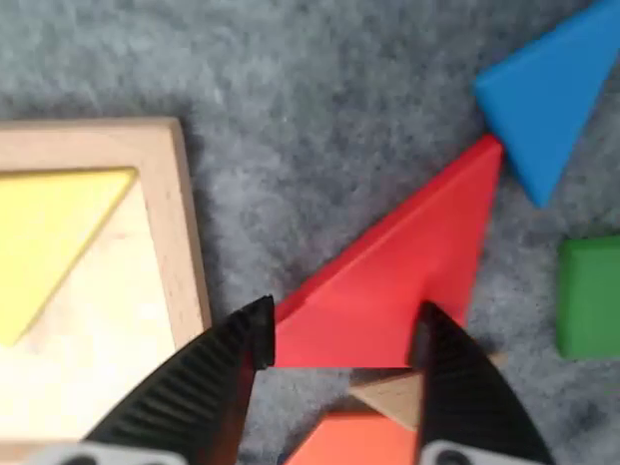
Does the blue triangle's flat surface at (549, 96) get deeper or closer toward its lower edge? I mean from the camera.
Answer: Deeper
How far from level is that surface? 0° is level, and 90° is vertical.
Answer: 1°
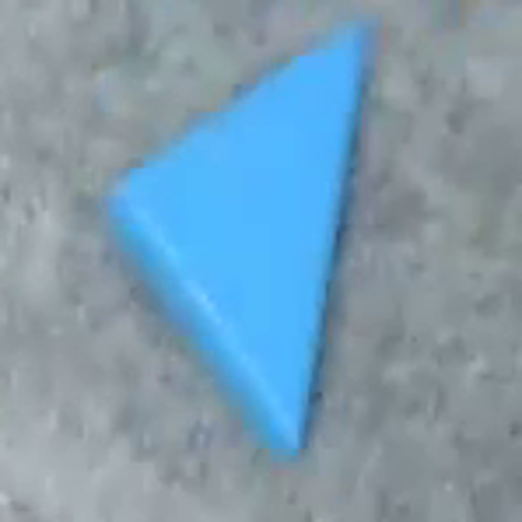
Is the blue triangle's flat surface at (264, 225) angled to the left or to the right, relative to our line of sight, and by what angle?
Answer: 15° to the right
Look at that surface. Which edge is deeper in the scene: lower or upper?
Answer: The upper edge
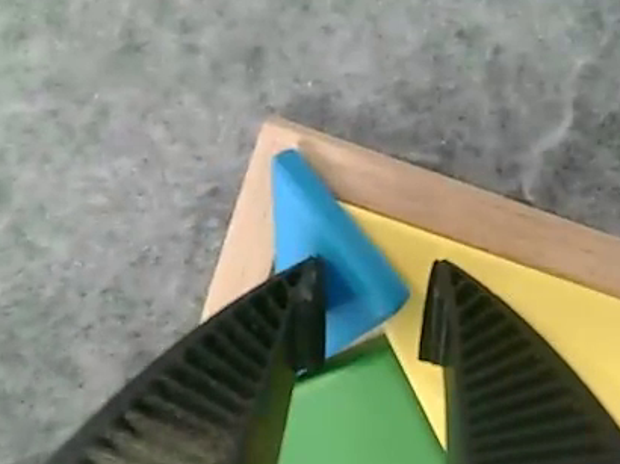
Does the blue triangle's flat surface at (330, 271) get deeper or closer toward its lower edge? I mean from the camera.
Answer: Deeper
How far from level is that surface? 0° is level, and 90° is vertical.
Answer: 29°
